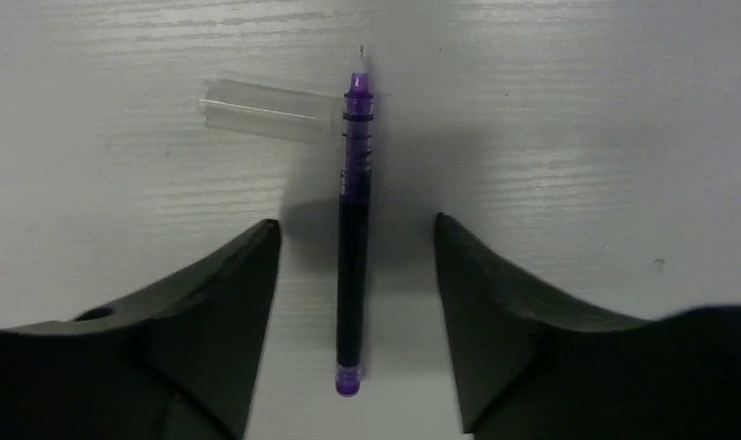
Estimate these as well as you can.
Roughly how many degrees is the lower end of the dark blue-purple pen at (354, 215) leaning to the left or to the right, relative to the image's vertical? Left by 2 deg
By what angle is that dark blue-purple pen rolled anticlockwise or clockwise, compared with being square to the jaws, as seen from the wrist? Clockwise by 4 deg
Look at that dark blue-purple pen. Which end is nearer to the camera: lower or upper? Upper
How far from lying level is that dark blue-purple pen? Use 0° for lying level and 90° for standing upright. 1 deg
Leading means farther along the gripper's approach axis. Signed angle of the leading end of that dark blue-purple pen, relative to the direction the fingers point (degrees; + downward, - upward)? -58
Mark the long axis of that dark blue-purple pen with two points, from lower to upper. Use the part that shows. (347, 396) and (361, 46)
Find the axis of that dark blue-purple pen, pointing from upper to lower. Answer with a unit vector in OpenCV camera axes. [-0.05, 0.91, 0.41]
